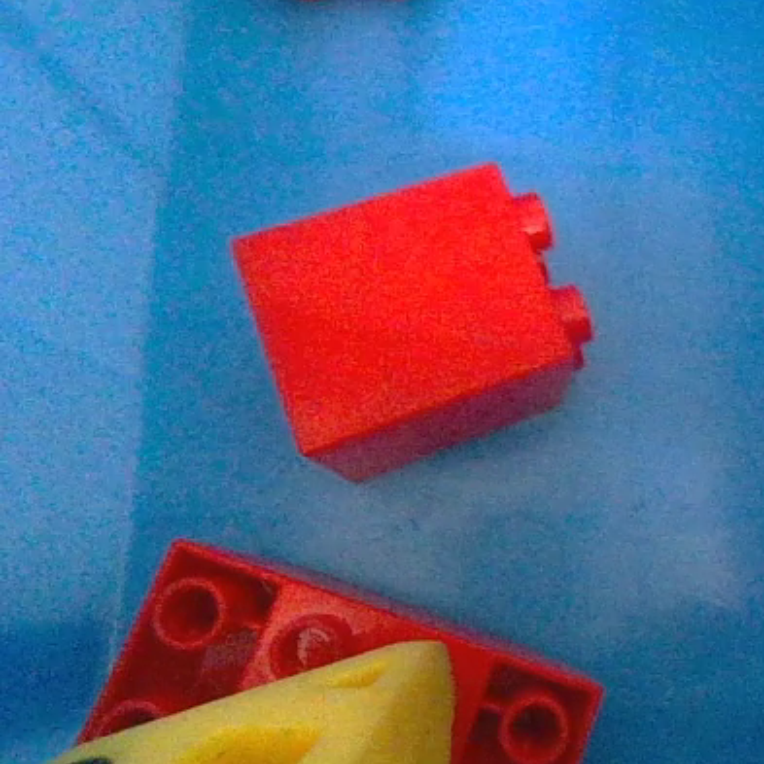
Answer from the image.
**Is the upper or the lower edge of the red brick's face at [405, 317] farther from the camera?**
Upper.

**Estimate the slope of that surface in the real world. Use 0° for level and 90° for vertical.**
1°.

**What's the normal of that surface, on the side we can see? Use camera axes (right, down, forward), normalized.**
[-0.17, -0.22, -0.96]

